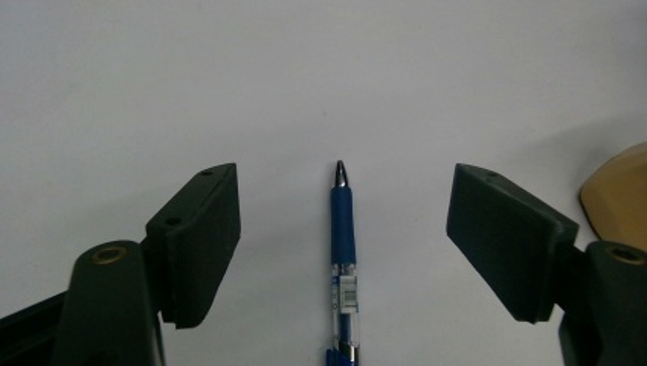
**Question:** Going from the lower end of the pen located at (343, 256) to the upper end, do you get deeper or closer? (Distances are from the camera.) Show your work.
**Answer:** Ends: upper (340, 160); lower (346, 365)
Axis, lower to upper (right, down, forward): (-0.01, -0.93, 0.36)
Result: Deeper

